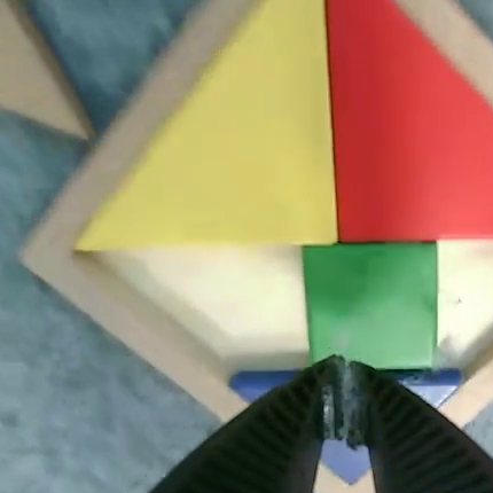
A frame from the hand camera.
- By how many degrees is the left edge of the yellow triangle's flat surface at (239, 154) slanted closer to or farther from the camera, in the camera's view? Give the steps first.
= Normal (right, down, forward): x=-0.26, y=0.25, z=-0.93
Result: farther by 16 degrees
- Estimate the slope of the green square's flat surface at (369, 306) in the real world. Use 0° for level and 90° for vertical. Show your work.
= Normal (right, down, forward): x=-0.28, y=0.22, z=-0.93
Up: x=-0.26, y=0.24, z=-0.93
Result: 1 degree
